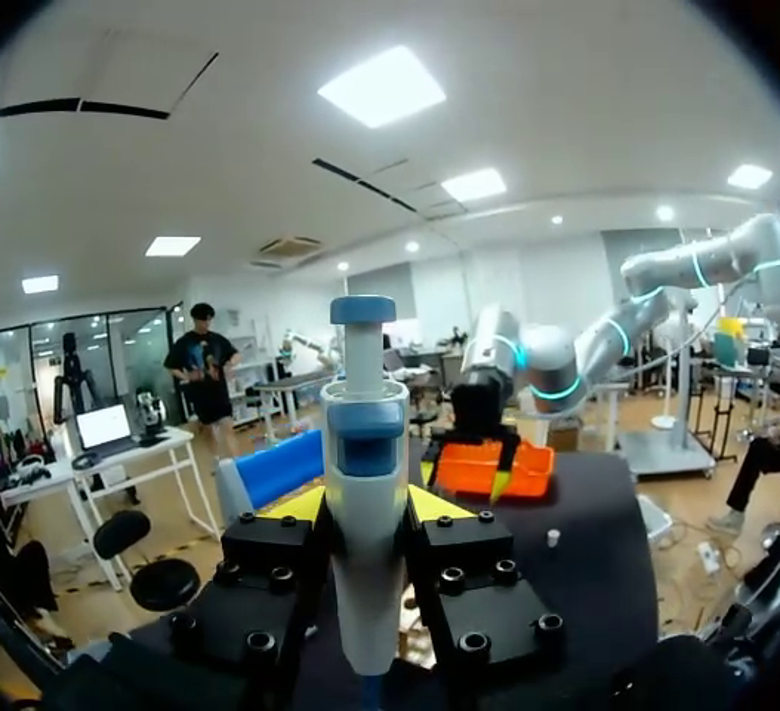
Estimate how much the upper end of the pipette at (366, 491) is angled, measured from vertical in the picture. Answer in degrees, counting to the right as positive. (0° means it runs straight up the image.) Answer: -1
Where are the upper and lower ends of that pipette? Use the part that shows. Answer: (363, 295) and (370, 682)
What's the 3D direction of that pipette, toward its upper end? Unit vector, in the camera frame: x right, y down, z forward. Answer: [-0.02, -1.00, 0.01]
